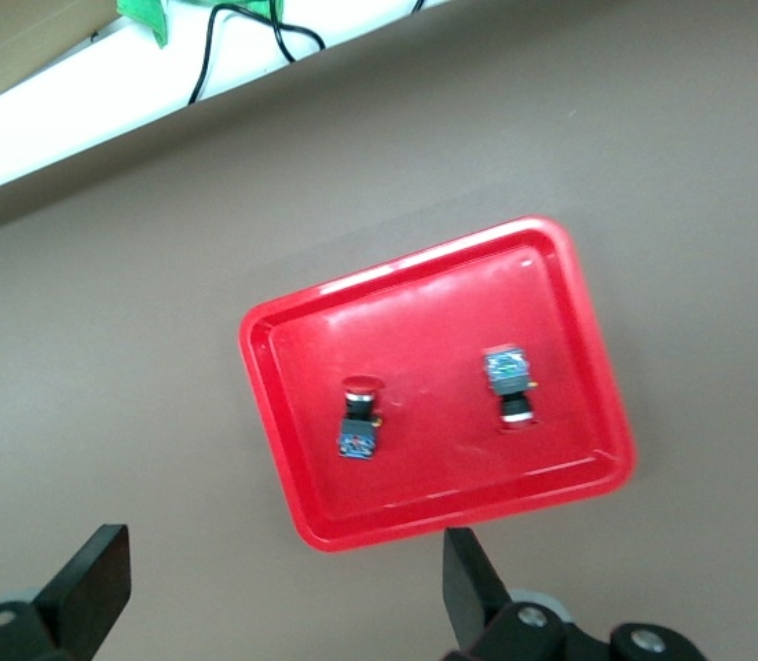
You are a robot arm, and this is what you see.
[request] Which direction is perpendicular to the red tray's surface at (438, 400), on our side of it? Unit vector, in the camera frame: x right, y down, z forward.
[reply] x=-0.11, y=0.05, z=-0.99
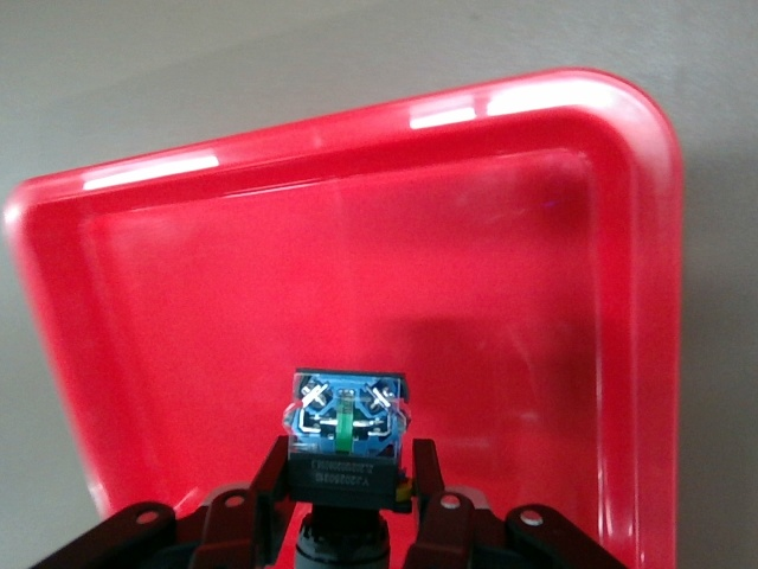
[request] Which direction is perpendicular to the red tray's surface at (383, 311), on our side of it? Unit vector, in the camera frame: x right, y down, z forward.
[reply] x=-0.36, y=0.27, z=-0.89
